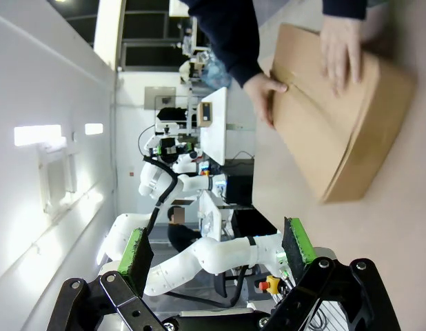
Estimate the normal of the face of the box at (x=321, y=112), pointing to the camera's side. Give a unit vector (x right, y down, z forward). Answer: x=-0.98, y=0.04, z=-0.22
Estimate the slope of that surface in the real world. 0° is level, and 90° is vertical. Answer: 2°
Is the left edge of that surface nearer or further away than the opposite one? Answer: further away
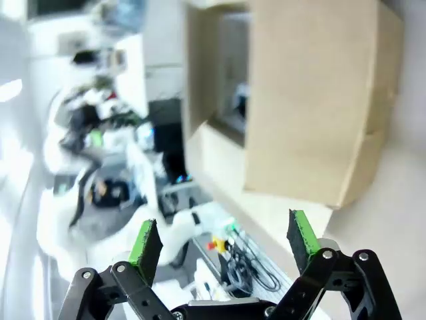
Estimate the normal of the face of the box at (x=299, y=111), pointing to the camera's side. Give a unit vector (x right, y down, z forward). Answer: x=-0.40, y=0.32, z=-0.86
